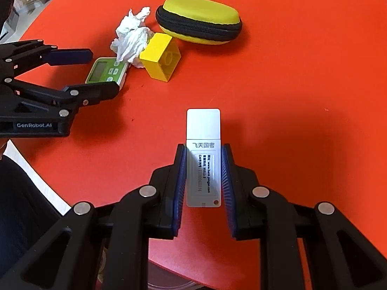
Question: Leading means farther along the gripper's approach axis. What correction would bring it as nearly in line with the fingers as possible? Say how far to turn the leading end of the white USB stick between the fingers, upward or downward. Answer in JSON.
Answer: {"turn": "down", "degrees": 56}

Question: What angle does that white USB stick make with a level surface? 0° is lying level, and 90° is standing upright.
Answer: 10 degrees

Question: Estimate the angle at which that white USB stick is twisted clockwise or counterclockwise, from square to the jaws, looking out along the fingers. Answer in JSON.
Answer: {"direction": "CCW", "degrees": 1}

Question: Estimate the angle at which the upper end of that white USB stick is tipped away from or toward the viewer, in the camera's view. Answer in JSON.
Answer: {"direction": "away", "degrees": 3}

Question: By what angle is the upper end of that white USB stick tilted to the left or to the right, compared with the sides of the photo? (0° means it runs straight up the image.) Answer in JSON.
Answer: {"direction": "left", "degrees": 1}

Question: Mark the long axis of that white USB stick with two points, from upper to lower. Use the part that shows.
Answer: x=204, y=109 and x=205, y=207

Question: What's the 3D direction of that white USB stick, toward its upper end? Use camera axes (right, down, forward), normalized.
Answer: [0.00, -0.99, 0.11]

